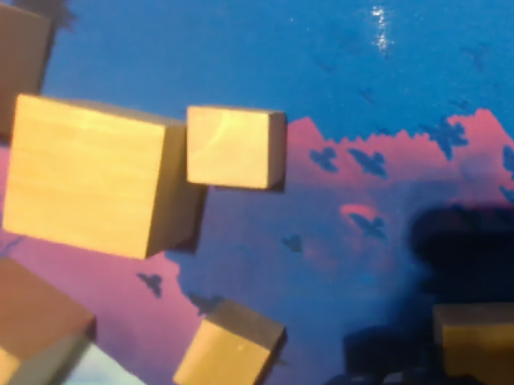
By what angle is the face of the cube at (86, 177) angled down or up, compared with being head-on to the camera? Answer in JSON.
{"direction": "down", "degrees": 6}
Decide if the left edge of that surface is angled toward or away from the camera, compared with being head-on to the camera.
Away.
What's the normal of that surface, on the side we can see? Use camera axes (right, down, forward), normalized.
x=-0.23, y=0.12, z=-0.97
